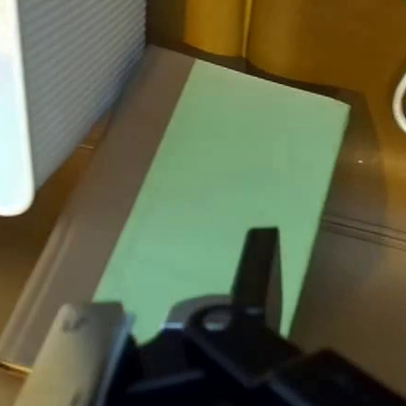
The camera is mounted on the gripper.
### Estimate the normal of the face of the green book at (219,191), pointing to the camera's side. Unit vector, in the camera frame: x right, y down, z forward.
x=0.02, y=-0.45, z=-0.89

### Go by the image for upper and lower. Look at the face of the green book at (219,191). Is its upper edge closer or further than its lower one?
further

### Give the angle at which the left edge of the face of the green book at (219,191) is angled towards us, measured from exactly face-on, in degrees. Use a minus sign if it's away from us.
3

